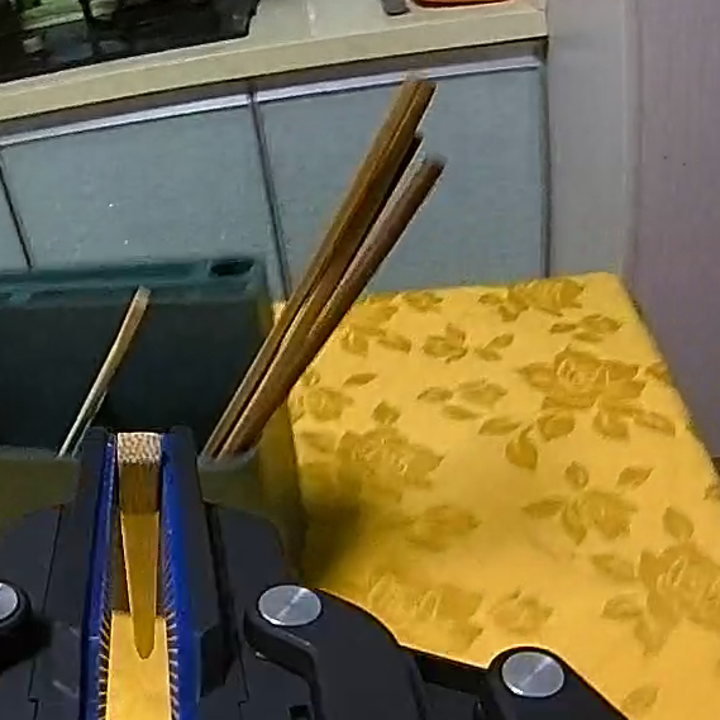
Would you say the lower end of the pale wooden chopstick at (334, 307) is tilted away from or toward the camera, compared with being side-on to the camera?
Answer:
Away.
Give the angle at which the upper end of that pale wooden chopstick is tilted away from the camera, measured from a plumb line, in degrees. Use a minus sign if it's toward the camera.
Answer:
-5
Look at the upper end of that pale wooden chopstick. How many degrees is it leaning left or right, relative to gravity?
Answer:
Right by 37 deg.
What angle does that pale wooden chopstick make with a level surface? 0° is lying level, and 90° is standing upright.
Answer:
53 deg.
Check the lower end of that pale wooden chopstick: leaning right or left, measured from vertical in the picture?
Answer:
Left.
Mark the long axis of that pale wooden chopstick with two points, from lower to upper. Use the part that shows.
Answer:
(227, 453) and (436, 157)
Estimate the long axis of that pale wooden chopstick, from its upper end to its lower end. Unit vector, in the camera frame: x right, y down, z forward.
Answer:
x=-0.53, y=0.68, z=0.50
